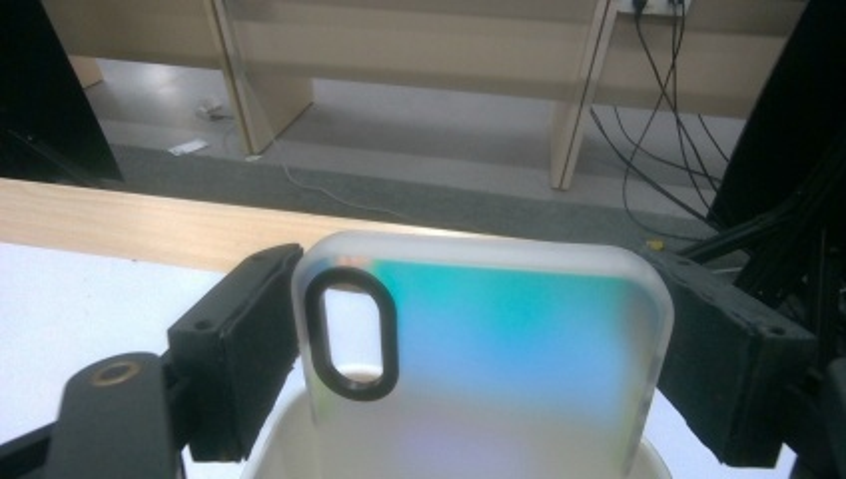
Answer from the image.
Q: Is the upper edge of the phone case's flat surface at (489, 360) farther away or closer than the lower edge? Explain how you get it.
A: Normal (right, down, forward): (-0.05, 0.36, -0.93)
Result: Closer
